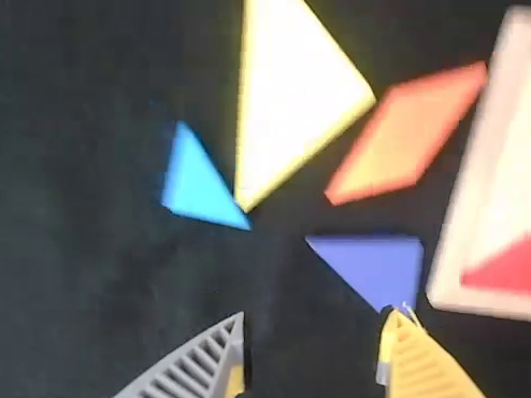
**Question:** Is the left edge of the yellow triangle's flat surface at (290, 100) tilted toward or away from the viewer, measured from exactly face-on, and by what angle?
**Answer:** away by 1 degree

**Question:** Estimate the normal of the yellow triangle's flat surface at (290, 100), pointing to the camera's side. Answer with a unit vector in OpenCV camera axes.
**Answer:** x=-0.06, y=0.28, z=-0.96

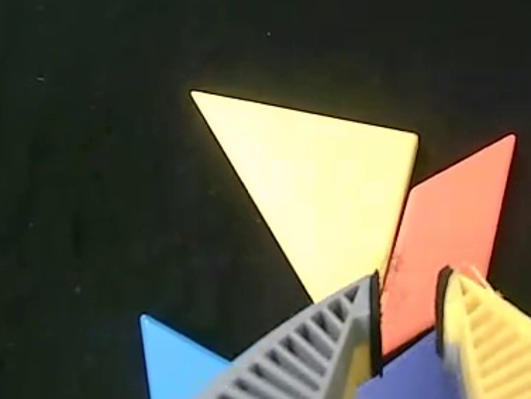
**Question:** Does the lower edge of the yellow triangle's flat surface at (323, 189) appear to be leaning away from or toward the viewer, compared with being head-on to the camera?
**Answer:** toward

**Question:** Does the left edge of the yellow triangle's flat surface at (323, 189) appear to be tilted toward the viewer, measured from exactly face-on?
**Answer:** no

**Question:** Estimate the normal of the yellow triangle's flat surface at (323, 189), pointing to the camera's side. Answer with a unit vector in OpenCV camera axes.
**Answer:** x=-0.26, y=-0.37, z=-0.89

